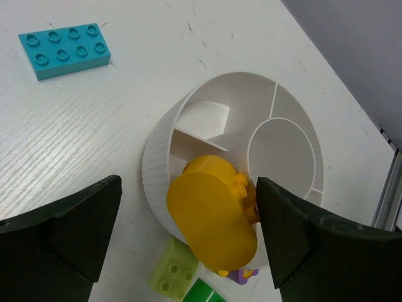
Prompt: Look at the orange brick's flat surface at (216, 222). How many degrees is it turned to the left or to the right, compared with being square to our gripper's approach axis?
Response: left by 15 degrees

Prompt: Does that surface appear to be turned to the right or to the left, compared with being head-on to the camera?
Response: left

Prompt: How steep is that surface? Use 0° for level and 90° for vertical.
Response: 43 degrees

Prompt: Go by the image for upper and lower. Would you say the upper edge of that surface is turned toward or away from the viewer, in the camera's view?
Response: toward

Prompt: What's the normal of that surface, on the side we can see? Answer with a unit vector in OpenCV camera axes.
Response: [-0.20, 0.18, -0.96]

